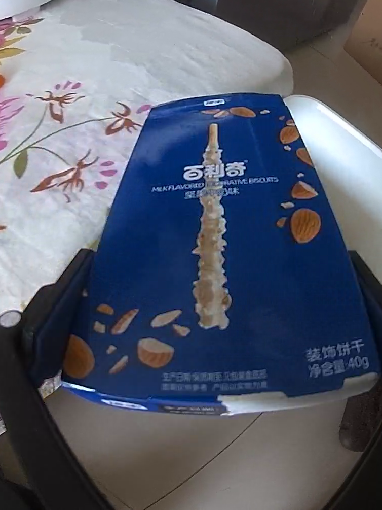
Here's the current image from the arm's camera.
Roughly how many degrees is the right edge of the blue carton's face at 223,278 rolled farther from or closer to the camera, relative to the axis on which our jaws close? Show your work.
Normal (right, down, forward): (-0.16, -0.60, -0.78)
Line between the fingertips: (1.00, 0.01, -0.07)
Result: Closer by 7 degrees.

